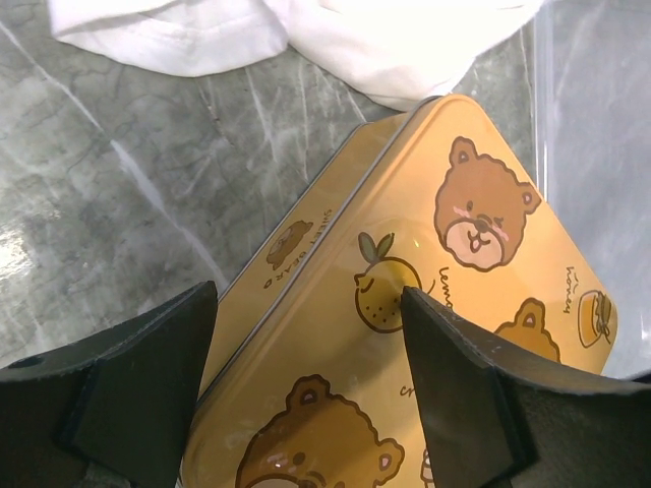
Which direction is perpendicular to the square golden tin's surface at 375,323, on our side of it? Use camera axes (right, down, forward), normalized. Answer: [0.47, 0.07, -0.88]
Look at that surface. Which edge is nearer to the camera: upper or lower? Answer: upper
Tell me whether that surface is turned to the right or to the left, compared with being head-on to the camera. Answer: right
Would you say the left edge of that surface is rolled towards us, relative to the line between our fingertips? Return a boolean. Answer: true
